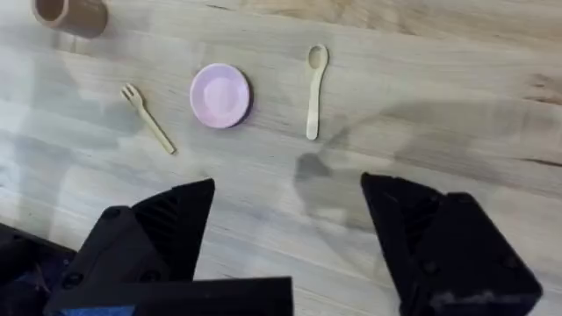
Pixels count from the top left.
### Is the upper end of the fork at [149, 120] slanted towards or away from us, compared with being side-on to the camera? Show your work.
Ends: upper [125, 84]; lower [172, 153]
Axis, lower to upper (right, down, forward): (-0.59, -0.80, 0.08)
Result: Away

